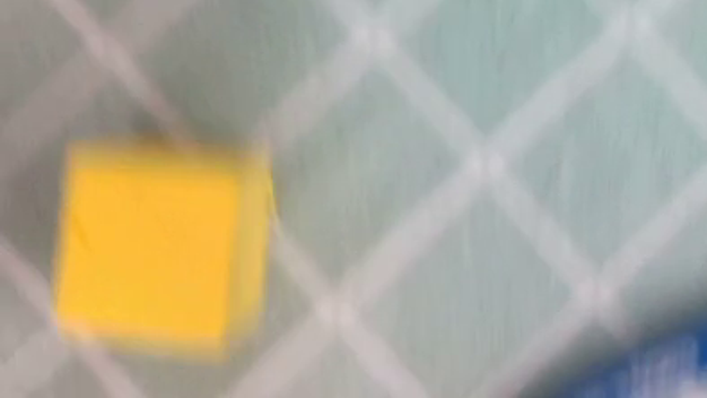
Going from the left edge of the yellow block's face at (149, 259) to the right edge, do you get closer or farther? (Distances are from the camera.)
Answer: closer
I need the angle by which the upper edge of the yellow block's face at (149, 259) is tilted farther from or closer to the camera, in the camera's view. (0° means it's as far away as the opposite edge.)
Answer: 9° closer to the camera
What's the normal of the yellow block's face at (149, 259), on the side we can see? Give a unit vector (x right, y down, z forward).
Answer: x=-0.13, y=0.11, z=-0.99
